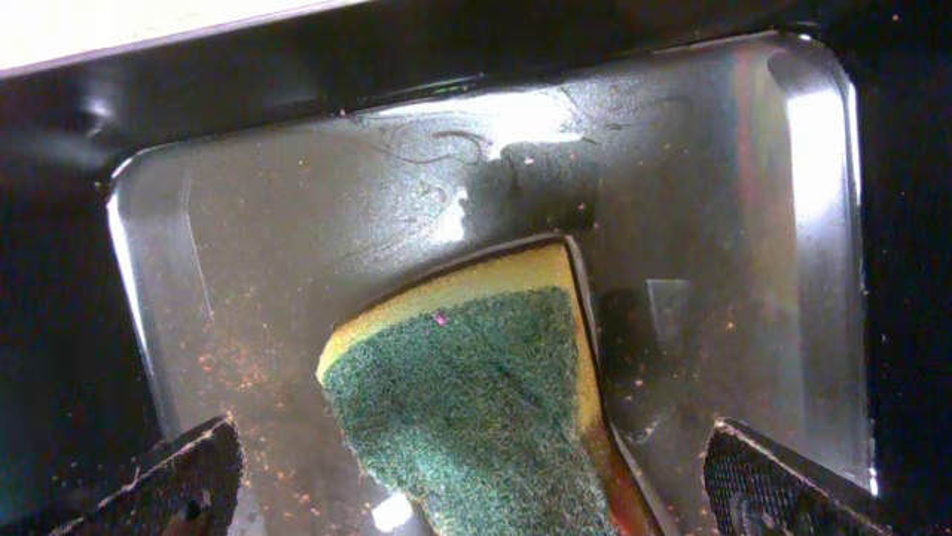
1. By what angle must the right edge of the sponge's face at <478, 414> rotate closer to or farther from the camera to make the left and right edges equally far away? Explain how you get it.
Normal (right, down, forward): x=-0.10, y=0.10, z=-0.99
Result: Turn it 6 deg farther from the camera.
